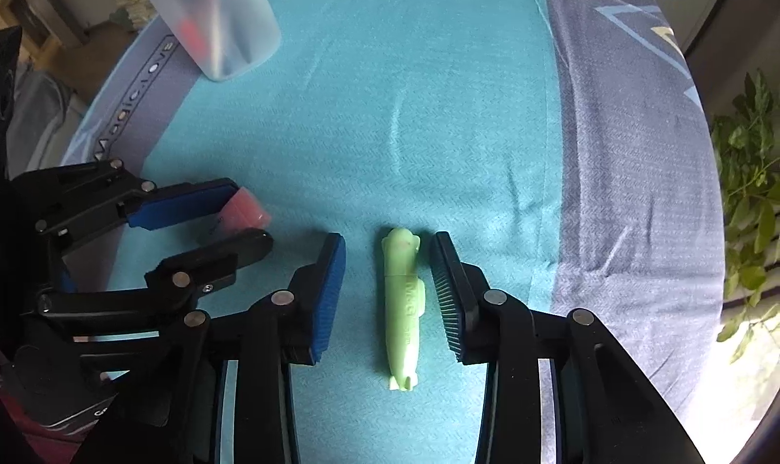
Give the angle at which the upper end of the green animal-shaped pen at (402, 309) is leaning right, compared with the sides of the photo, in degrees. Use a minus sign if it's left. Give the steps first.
Ends: upper (399, 228); lower (403, 390)
Result: -1

